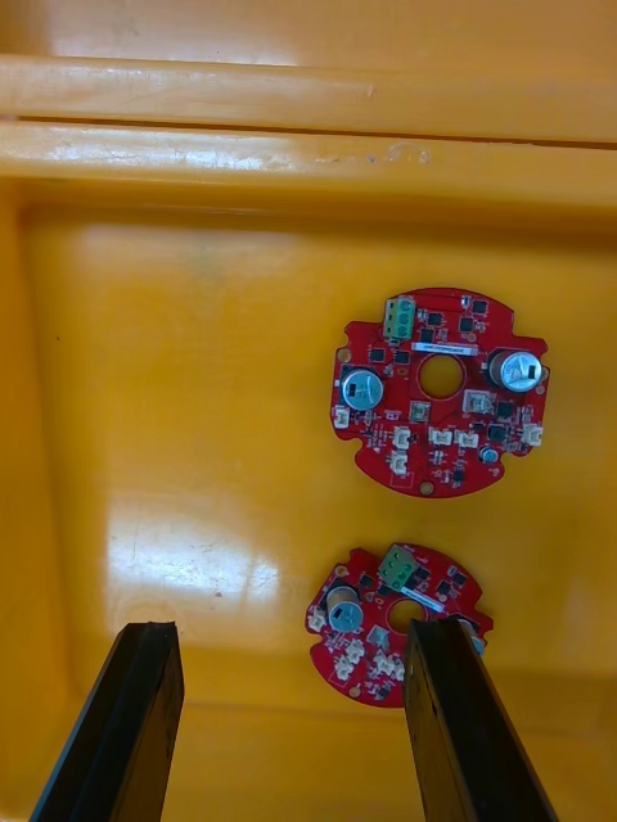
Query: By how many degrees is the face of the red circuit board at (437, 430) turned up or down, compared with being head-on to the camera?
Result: down by 11°
